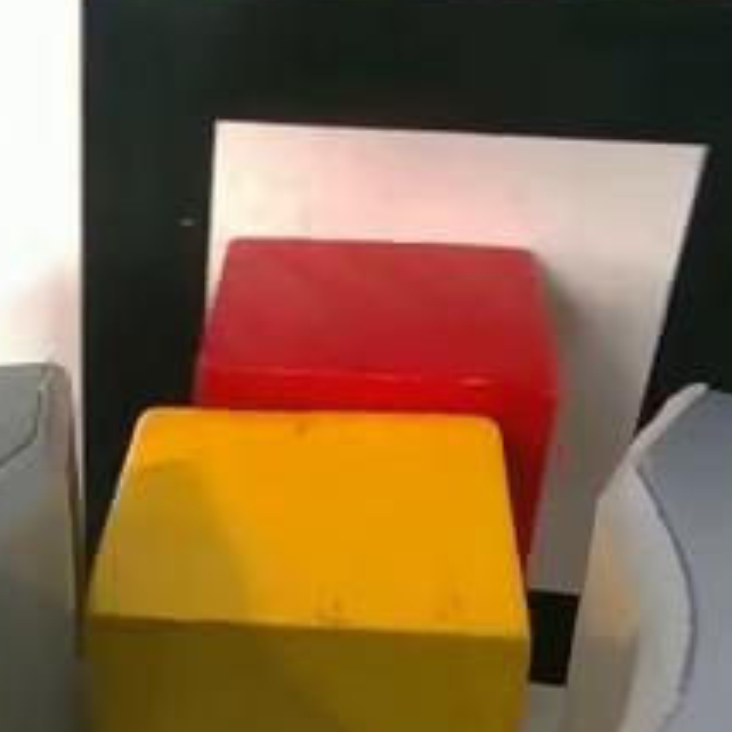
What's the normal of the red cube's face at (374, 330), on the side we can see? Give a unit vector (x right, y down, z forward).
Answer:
x=0.08, y=-0.89, z=-0.45
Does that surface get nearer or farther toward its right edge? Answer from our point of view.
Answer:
farther
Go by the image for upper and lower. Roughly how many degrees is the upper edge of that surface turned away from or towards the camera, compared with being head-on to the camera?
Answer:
65° away
